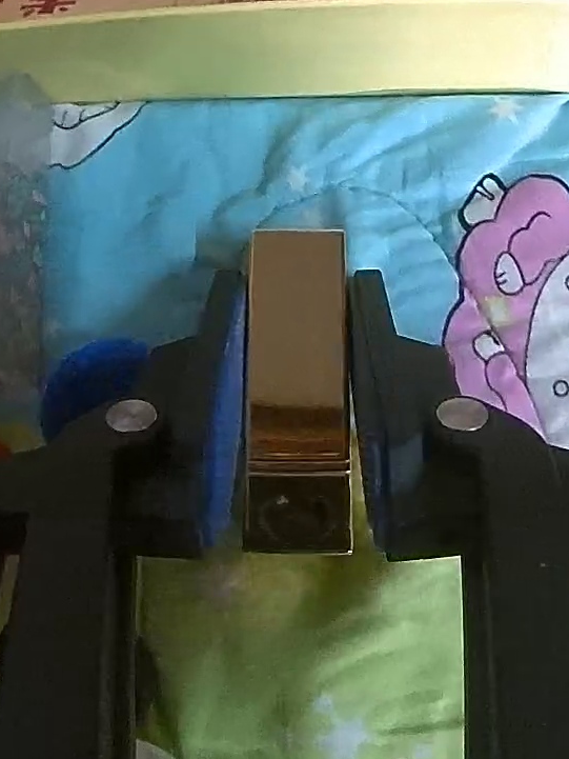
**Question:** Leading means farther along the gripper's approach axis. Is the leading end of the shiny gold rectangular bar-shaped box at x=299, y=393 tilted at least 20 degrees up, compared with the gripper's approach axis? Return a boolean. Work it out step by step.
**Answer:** Ends: upper x=297, y=229; lower x=301, y=554
Axis, lower to upper (right, down, forward): (0.00, -0.97, 0.26)
Fingers: (0.02, -0.61, 0.79)
Result: true

